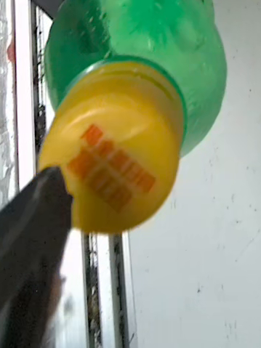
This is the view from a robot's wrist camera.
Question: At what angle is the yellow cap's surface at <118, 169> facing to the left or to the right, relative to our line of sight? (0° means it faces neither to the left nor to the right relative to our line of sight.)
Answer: 7 degrees to the left.

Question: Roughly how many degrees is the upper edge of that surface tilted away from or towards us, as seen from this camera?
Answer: 32 degrees towards us.

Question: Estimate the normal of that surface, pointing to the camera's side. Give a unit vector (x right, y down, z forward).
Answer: [-0.08, 0.53, -0.85]

